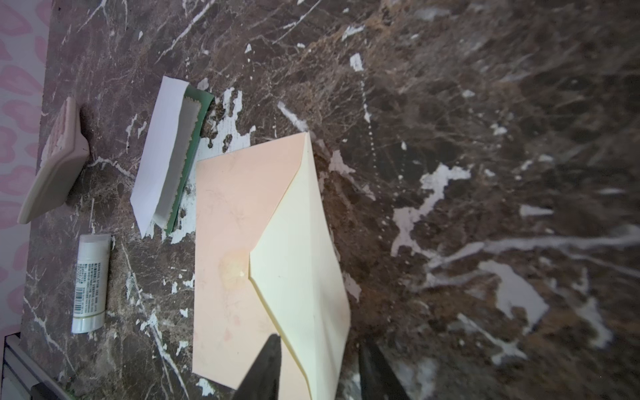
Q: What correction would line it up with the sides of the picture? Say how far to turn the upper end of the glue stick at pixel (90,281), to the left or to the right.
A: turn it 5° to the left
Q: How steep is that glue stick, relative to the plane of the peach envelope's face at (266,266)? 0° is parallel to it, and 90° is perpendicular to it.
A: 0°
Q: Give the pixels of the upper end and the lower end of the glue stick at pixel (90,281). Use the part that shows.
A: (94,234) and (86,332)
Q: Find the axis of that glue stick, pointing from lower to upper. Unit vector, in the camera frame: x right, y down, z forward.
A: [0.04, -1.00, 0.06]
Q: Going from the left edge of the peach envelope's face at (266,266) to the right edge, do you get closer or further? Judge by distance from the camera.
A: closer
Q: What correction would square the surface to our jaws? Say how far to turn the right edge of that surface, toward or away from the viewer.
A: turn it 28° away from the viewer
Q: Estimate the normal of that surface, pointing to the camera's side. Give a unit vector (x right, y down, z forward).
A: [-0.46, -0.08, -0.89]
